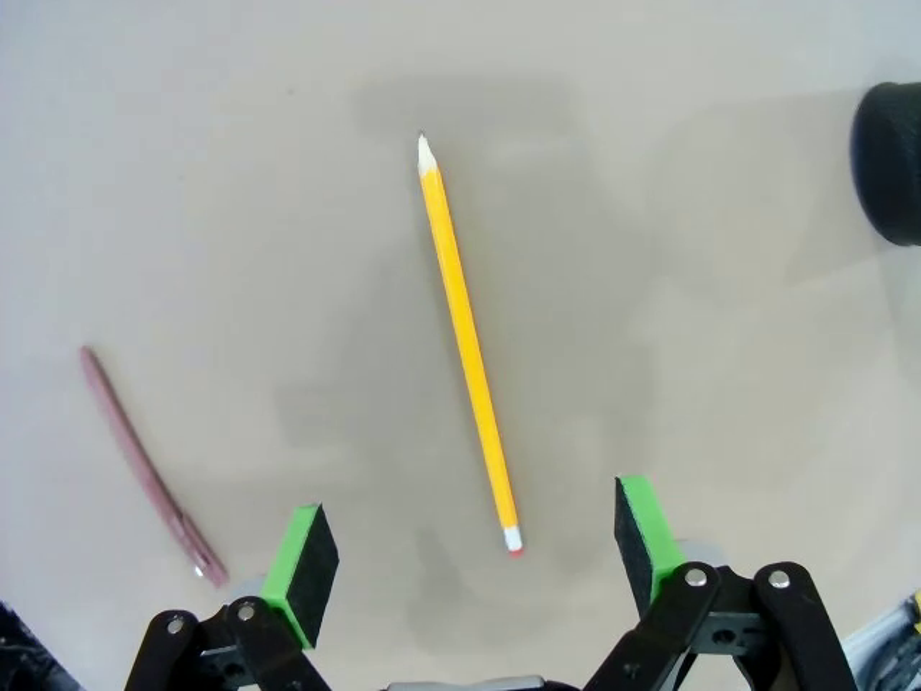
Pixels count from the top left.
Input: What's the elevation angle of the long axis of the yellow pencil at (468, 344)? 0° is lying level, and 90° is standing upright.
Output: 0°
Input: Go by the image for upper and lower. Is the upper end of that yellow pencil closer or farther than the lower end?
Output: closer
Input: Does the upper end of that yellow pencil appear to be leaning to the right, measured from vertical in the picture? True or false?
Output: false
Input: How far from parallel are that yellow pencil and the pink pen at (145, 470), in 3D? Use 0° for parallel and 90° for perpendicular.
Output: 8°
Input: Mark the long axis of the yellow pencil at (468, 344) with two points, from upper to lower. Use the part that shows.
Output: (419, 134) and (516, 553)
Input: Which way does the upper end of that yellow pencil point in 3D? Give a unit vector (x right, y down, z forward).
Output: (-0.22, -0.93, -0.29)
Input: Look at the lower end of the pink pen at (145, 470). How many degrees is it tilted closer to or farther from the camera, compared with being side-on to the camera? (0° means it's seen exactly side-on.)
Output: farther by 13°
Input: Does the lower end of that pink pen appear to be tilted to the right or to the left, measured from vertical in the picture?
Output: right
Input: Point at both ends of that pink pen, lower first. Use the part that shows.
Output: (222, 585) and (81, 347)
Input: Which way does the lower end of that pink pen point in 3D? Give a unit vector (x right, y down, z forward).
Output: (0.35, 0.90, 0.27)
